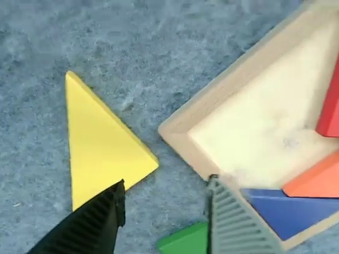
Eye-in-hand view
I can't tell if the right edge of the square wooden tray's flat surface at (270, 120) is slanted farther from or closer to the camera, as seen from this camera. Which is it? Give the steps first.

Normal (right, down, forward): (0.10, 0.41, -0.91)
Result: farther

